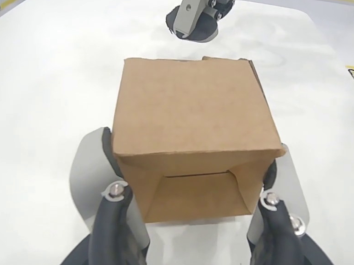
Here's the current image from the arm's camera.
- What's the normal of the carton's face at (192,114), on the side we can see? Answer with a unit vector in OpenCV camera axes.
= [-0.03, -0.66, -0.75]
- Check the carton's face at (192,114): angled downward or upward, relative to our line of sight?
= up
